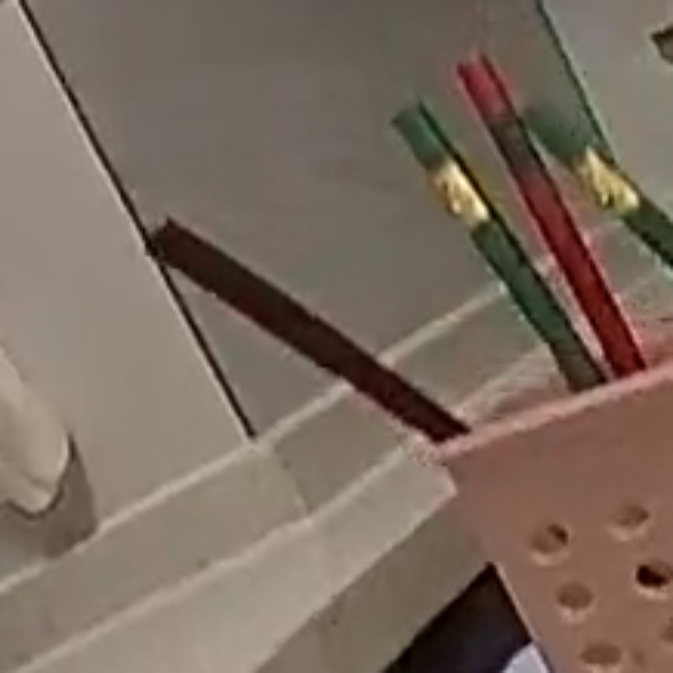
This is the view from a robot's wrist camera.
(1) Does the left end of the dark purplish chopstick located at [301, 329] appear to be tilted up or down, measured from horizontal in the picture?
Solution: up
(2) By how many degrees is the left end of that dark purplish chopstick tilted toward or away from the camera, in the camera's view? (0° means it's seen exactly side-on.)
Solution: 4 deg toward the camera
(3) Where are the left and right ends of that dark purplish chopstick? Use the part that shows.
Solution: [145, 228] and [457, 436]
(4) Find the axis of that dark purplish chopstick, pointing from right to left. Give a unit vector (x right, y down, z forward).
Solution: [-0.79, -0.60, -0.09]
